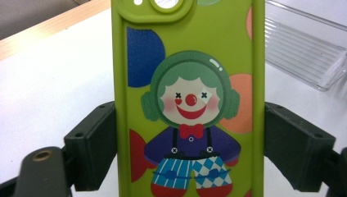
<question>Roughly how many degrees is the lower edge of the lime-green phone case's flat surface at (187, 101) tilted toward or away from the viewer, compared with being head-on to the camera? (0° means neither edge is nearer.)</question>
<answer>Away by 5°.</answer>
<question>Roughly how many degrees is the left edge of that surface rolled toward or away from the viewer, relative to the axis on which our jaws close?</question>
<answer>Toward by 1°.</answer>
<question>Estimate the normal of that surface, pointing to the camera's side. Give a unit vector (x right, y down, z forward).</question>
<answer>(0.01, 0.07, -1.00)</answer>
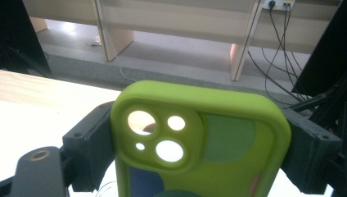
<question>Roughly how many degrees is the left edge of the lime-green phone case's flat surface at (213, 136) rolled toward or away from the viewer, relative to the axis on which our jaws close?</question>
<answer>Away by 7°.</answer>
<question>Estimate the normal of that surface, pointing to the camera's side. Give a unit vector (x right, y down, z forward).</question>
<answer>(-0.11, 0.36, -0.93)</answer>
